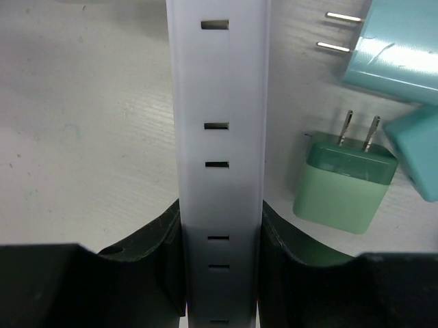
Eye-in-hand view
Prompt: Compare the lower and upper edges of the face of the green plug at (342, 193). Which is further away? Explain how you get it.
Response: Normal (right, down, forward): (-0.29, 0.39, -0.87)
Result: The lower edge.

